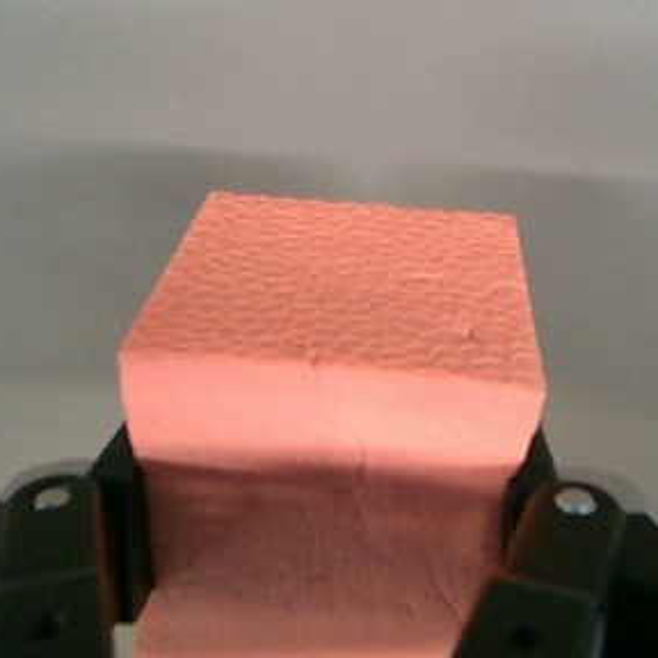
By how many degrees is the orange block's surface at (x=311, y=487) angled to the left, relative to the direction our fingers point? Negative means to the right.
1
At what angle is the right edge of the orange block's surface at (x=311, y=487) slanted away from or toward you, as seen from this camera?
Toward me by 7°.
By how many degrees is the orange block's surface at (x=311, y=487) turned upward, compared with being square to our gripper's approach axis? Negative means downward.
-14
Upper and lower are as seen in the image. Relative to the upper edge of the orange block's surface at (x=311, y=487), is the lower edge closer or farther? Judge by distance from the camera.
Farther.
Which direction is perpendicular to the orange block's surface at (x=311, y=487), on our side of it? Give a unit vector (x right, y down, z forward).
[-0.08, 0.53, -0.84]
